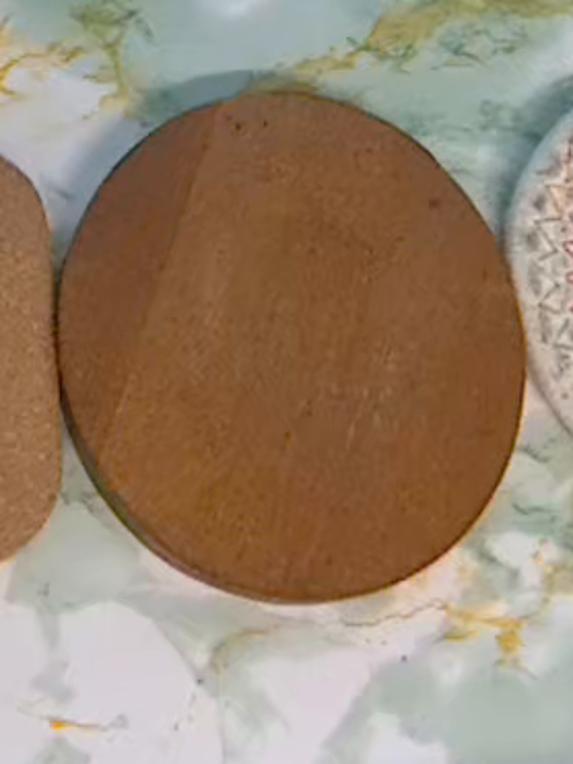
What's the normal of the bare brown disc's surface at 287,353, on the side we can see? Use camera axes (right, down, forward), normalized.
[0.29, -0.23, -0.93]

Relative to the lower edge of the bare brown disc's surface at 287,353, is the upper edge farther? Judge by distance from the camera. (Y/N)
Y

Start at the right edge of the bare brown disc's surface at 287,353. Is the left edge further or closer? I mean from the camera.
closer

